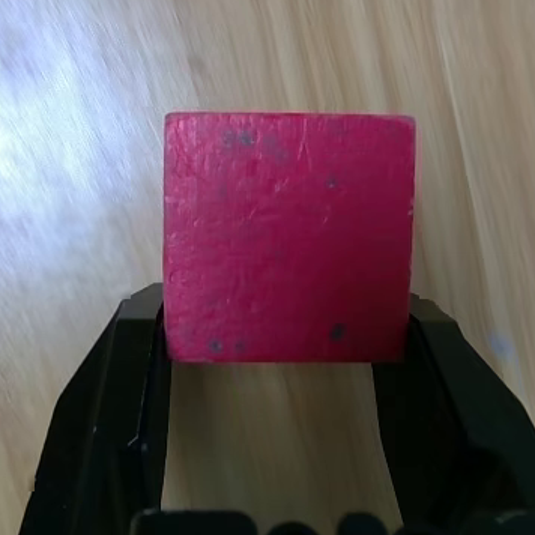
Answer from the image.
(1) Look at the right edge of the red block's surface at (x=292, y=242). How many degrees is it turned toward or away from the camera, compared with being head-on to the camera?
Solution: 7° away from the camera
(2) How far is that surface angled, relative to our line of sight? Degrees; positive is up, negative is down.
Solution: -3
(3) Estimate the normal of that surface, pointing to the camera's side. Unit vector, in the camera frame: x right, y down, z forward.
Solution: [0.08, 0.10, -0.99]
